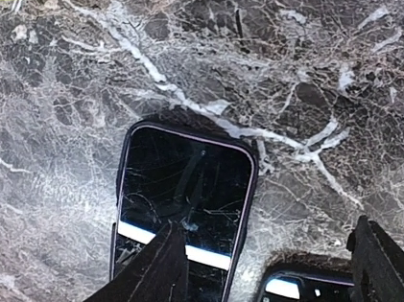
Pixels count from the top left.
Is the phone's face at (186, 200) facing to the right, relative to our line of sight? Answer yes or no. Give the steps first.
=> Normal (right, down, forward): x=-0.17, y=0.19, z=-0.97
Result: no
